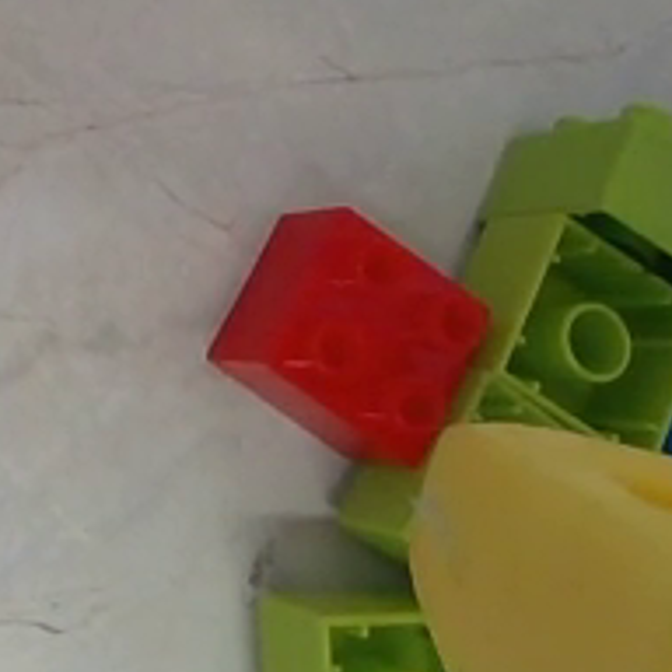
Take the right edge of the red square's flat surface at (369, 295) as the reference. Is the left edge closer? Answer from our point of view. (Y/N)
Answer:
Y
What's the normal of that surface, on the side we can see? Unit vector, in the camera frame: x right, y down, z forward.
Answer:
x=0.52, y=0.00, z=-0.86
